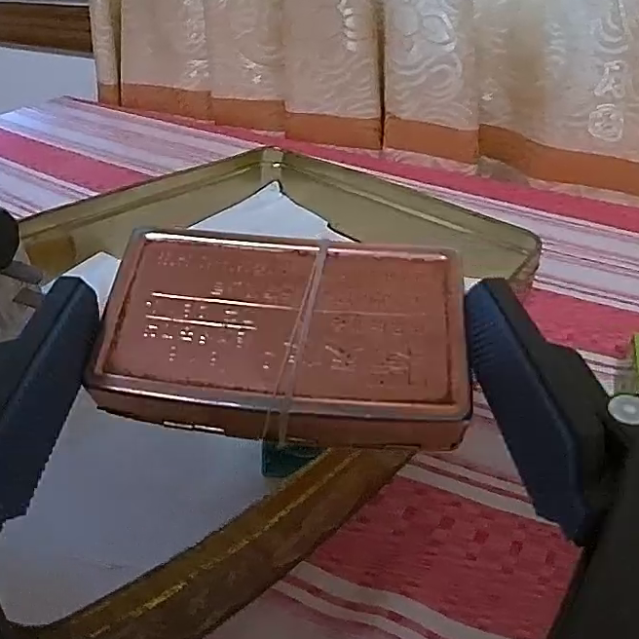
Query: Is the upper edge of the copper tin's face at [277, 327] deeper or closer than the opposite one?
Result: deeper
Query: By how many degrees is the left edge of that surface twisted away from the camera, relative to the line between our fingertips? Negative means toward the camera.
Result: 2
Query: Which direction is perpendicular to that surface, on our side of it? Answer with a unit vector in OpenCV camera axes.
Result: [0.02, -0.54, -0.84]
